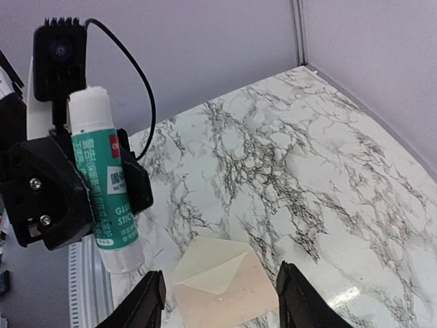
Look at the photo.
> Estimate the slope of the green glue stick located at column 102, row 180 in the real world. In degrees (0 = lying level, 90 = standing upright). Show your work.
Ends: upper column 85, row 87; lower column 130, row 271
Axis, lower to upper (right, down, forward): (-0.17, -0.97, -0.16)
Up: (-0.25, -0.62, -0.74)
Result: 50°
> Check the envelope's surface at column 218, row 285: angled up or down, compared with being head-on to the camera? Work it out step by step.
Normal (right, down, forward): (-0.25, -0.63, -0.74)
Result: up
